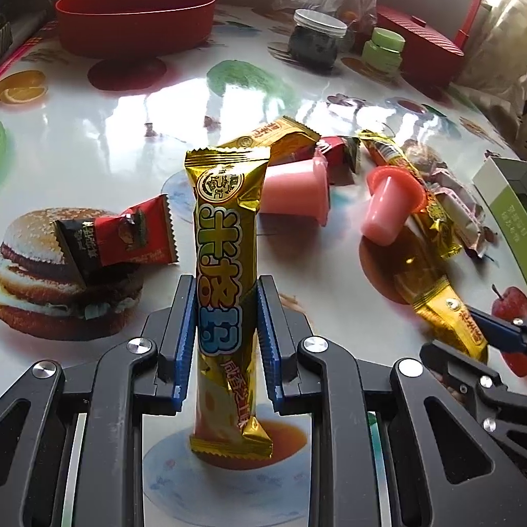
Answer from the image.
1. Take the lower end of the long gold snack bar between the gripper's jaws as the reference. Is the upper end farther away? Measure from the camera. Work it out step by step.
Ends: upper (224, 147); lower (228, 460)
Axis, lower to upper (right, down, forward): (-0.01, -1.00, -0.09)
Result: no
